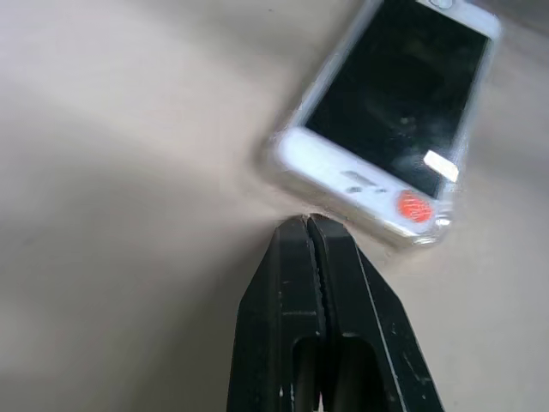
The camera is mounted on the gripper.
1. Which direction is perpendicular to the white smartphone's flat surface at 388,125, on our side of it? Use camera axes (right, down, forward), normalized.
[0.17, -0.35, -0.92]
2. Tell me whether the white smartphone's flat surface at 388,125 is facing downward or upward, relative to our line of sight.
up
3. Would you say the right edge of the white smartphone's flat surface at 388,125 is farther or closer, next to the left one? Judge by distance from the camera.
farther
